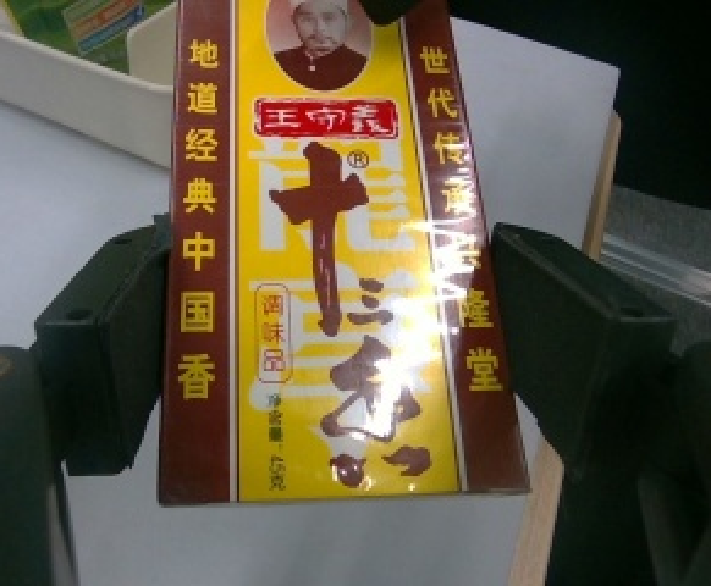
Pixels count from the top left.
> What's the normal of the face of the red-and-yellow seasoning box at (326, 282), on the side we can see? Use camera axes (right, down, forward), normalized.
x=0.21, y=-0.32, z=-0.92
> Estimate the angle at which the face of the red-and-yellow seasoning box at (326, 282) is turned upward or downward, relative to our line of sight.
up by 20°
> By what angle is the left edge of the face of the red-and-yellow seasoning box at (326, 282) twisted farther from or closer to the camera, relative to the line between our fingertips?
closer by 6°
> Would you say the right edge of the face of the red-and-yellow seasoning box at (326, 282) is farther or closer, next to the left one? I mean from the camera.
farther
